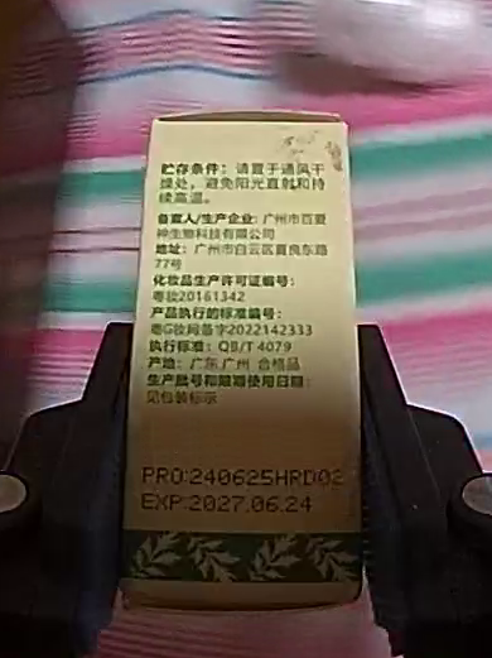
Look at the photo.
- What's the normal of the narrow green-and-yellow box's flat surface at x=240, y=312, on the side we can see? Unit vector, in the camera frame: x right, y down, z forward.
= (-0.05, -0.31, -0.95)
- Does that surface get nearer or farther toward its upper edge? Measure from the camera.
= Farther.
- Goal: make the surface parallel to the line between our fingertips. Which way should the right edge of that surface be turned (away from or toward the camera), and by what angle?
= Turn it 4° away from the camera.
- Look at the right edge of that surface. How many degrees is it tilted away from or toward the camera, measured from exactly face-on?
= 4° toward.
